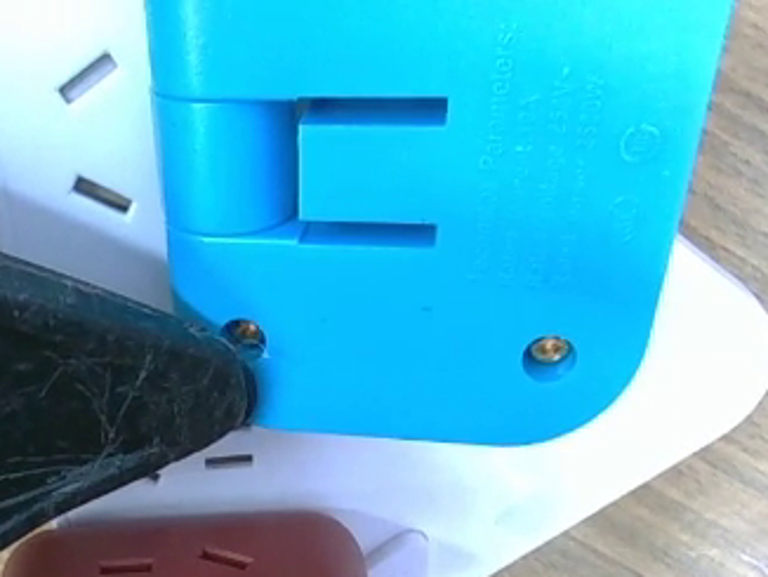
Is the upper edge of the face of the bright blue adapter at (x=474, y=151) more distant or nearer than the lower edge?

Nearer.

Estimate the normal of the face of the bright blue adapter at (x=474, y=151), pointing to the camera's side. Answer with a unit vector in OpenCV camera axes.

(-0.13, 0.35, -0.93)

